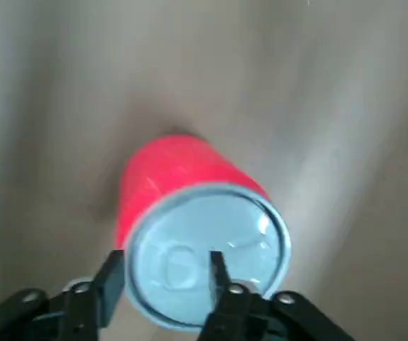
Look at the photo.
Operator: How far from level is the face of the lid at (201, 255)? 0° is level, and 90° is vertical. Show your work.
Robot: Normal (right, down, forward): (0.22, 0.23, -0.95)
Up: (0.24, 0.27, -0.93)
Result: 2 deg
